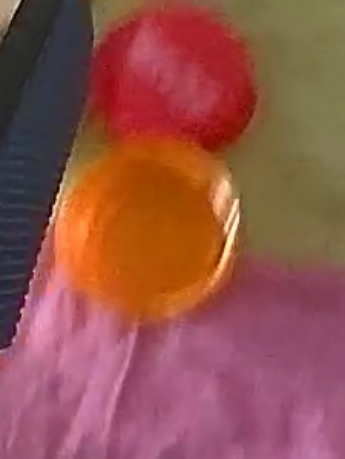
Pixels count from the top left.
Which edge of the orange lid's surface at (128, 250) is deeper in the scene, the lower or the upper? Upper.
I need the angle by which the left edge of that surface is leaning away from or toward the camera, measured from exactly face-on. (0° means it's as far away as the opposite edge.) 5 degrees away.
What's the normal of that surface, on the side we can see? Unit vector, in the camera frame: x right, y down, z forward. (-0.05, -0.18, -0.98)
